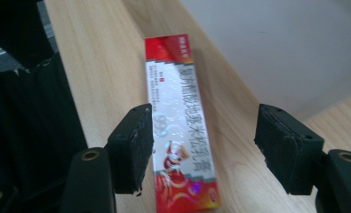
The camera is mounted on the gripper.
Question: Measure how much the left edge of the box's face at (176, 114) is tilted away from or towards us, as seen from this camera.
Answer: away by 6 deg

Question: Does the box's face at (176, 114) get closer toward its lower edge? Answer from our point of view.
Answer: yes

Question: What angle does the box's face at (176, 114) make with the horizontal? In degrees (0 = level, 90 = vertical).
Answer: 0 deg

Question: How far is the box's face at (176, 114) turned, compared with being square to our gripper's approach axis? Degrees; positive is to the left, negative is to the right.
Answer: 4

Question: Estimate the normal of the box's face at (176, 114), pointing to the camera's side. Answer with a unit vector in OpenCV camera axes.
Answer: x=-0.10, y=-0.39, z=-0.92

